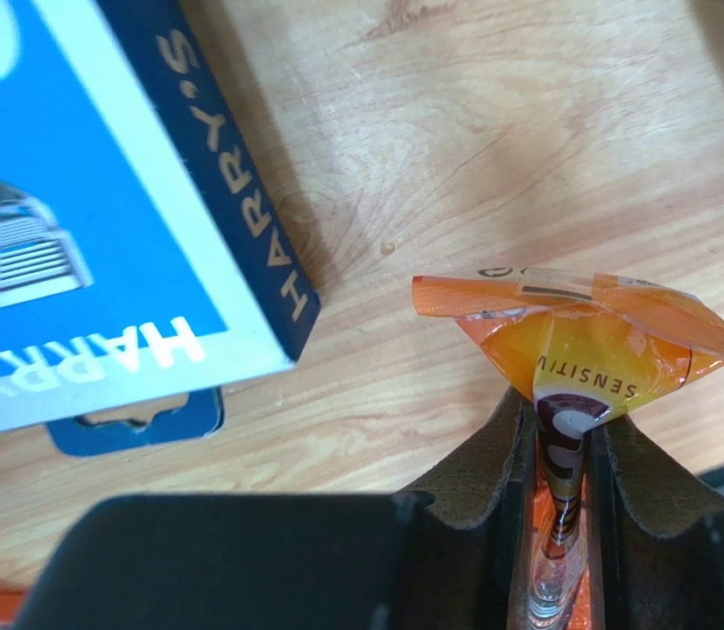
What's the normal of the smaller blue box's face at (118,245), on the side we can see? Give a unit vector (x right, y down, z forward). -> x=-0.20, y=0.51, z=-0.83
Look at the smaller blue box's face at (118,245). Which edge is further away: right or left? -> the left edge
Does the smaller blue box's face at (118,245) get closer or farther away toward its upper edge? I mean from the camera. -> closer
